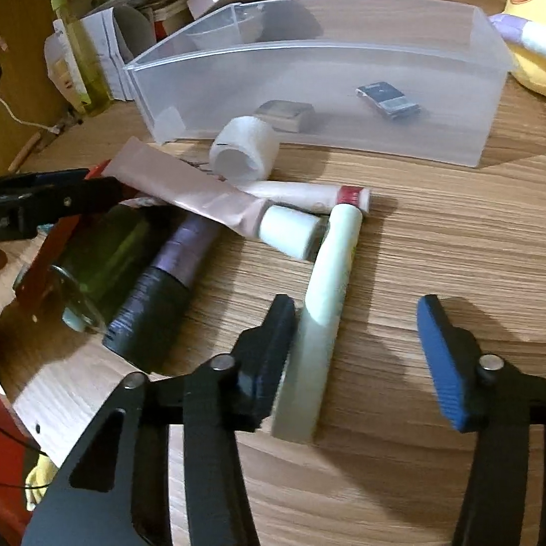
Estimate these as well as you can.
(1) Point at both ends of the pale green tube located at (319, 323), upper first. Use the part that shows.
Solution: (348, 204) and (291, 441)
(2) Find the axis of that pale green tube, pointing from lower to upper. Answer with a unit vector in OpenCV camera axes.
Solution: [0.30, -0.89, 0.35]
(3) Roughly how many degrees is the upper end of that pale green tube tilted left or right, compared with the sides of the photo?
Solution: Right by 14°
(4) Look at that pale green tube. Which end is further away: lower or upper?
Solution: The upper end
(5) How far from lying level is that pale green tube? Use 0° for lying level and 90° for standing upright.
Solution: 4°
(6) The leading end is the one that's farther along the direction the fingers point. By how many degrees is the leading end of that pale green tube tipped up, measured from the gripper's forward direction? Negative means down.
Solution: 42
